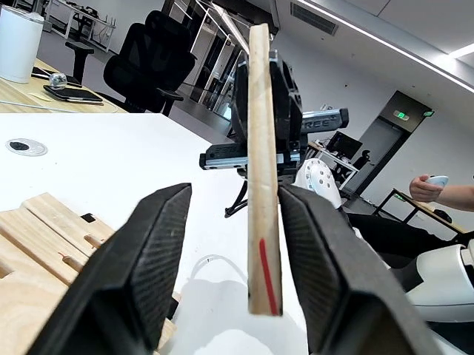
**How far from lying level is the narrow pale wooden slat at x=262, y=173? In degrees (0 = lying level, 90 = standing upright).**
38°

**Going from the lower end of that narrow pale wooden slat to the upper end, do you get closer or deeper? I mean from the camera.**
deeper

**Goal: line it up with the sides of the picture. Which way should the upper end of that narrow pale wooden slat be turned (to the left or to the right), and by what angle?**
turn it to the right by 1°

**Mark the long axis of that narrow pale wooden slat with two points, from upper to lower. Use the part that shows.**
x=260, y=24 and x=265, y=314

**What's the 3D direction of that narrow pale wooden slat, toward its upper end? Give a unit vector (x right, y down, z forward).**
(0.03, -0.90, 0.43)

